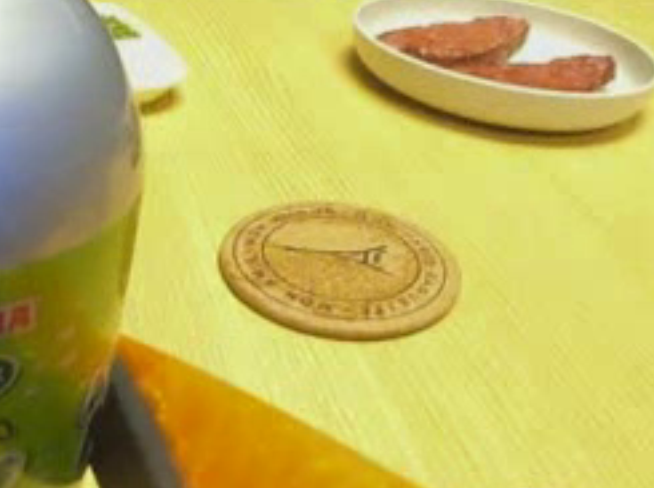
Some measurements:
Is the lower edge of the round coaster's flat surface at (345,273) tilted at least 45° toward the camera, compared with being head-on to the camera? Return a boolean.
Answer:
True
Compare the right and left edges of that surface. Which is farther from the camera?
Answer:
Right.
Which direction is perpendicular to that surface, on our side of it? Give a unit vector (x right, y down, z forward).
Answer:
x=0.22, y=-0.82, z=-0.53
